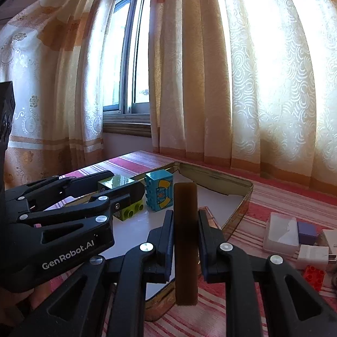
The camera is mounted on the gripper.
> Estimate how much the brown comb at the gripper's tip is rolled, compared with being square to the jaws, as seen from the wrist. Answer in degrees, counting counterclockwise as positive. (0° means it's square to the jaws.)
3
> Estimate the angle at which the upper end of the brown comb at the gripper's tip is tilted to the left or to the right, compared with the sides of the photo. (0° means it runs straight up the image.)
left by 2 deg
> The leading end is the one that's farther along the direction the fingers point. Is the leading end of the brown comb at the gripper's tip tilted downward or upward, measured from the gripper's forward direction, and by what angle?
up by 60 deg
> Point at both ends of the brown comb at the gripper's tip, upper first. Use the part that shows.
183,182 and 188,305
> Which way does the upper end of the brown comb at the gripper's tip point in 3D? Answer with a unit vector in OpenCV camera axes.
[-0.01, -0.96, 0.29]
